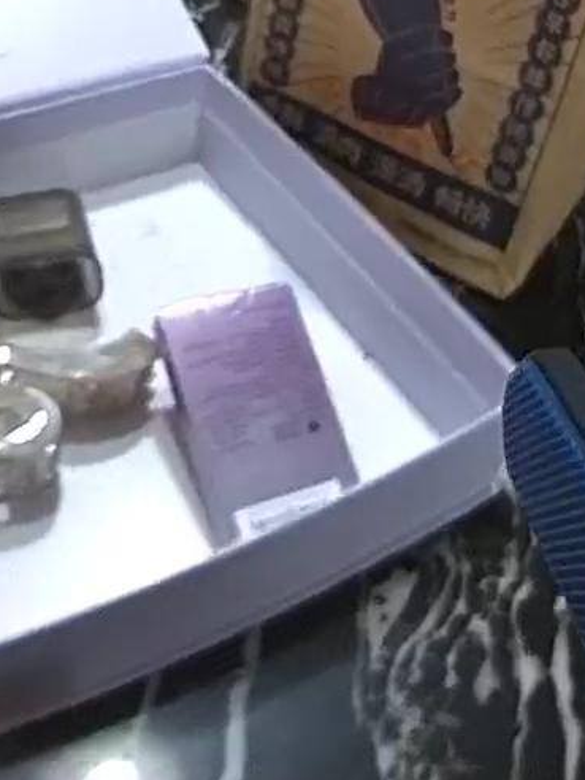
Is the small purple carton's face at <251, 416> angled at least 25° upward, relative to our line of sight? Nope.
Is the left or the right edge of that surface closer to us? Left.
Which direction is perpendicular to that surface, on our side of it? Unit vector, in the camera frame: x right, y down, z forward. x=0.21, y=-0.31, z=-0.93
